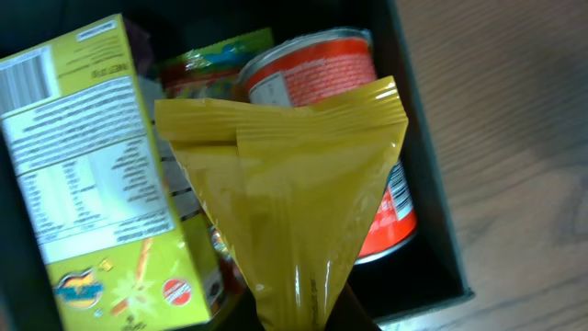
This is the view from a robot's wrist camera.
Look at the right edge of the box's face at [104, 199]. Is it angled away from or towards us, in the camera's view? Towards us.
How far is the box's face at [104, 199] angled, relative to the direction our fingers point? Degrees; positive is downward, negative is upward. -20
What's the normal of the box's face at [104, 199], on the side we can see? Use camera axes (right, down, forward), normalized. (-0.10, 0.10, -0.99)
